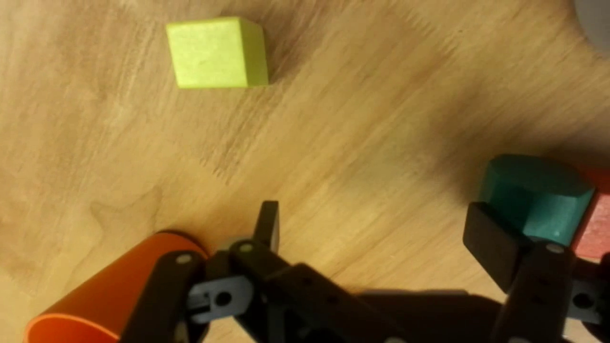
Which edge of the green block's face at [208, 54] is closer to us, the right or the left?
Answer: Right.
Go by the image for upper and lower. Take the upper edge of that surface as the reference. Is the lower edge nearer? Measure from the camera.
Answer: No.
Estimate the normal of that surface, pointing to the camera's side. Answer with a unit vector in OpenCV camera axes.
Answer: (-0.23, 0.41, -0.88)
